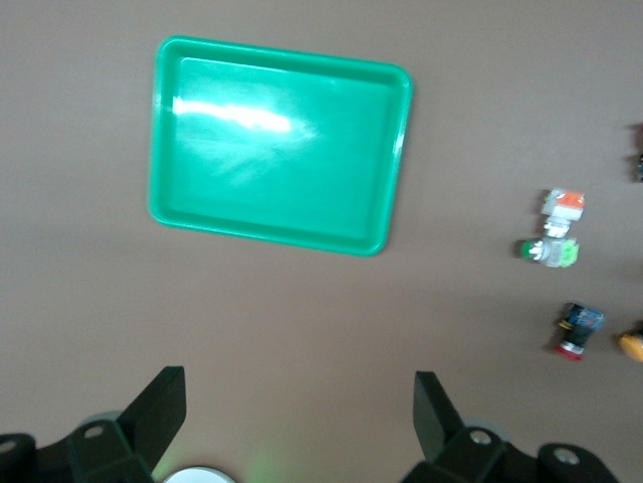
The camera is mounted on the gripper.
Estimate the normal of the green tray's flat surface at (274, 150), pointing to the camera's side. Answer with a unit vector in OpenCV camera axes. [-0.07, 0.20, -0.98]
